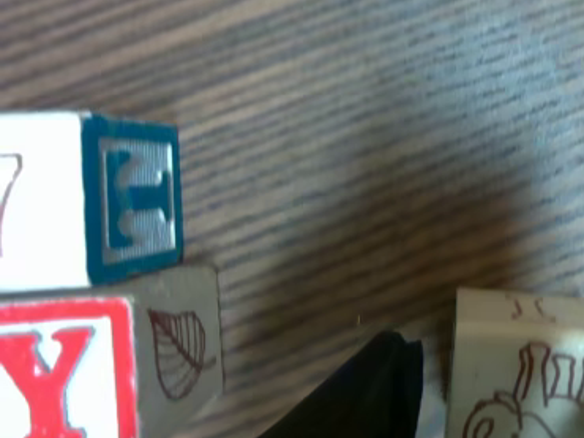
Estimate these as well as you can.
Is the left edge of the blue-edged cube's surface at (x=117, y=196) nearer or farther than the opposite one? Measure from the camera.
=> Nearer
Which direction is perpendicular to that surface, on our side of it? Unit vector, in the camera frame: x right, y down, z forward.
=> x=0.95, y=-0.04, z=-0.32
